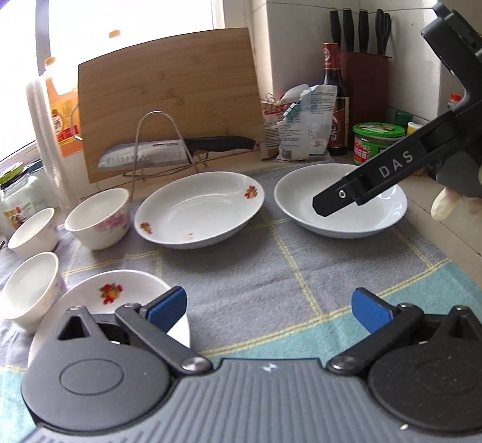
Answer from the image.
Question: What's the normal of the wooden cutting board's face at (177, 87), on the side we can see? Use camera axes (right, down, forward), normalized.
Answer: x=0.18, y=0.24, z=-0.95

